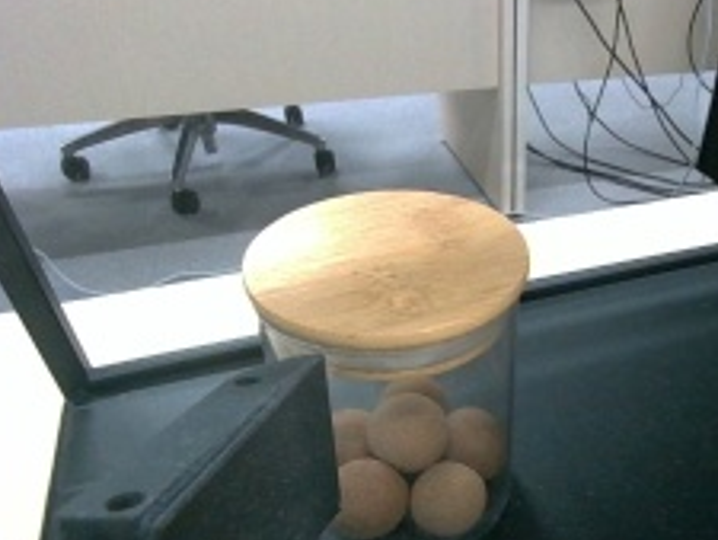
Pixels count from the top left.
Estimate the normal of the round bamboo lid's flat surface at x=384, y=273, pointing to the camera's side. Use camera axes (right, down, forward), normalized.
x=-0.09, y=-0.84, z=-0.53
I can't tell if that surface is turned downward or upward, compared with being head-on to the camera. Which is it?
Up.
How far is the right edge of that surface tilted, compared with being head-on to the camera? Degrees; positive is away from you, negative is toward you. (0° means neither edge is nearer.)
-8
